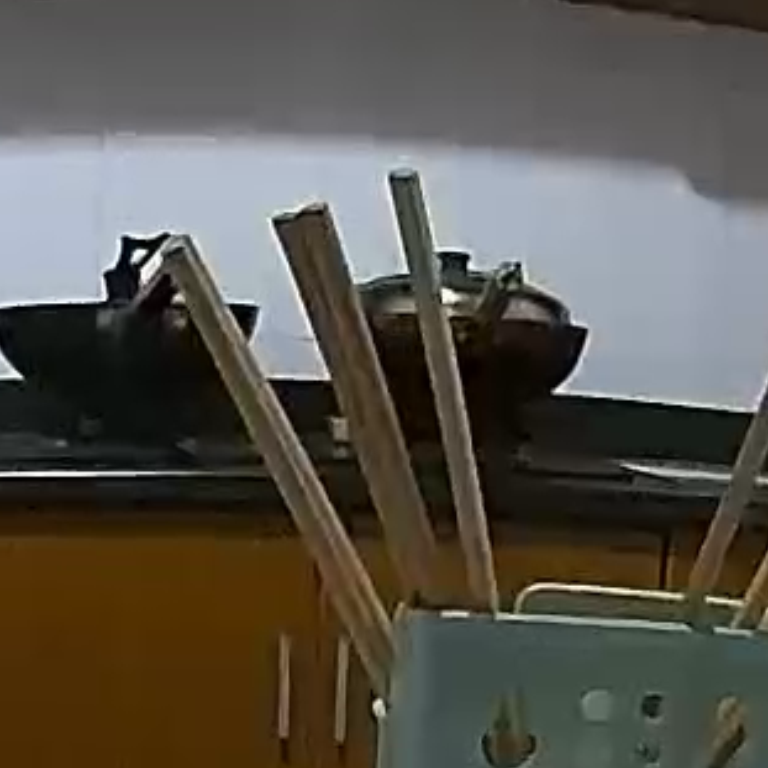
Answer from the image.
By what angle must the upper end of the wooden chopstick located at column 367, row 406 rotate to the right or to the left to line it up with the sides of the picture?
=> turn it right by 18 degrees
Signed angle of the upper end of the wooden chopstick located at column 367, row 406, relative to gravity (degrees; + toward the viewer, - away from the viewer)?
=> 23
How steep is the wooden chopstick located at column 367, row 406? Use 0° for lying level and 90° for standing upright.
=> 61 degrees
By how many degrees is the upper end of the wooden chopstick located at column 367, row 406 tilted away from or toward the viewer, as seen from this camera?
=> toward by 22 degrees
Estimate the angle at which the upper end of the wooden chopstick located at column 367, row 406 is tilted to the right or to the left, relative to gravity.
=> left by 20 degrees
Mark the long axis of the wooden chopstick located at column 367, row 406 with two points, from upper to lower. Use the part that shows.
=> column 298, row 208 and column 430, row 606
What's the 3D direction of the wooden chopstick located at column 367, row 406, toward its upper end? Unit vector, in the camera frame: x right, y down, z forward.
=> x=-0.27, y=-0.89, z=-0.35
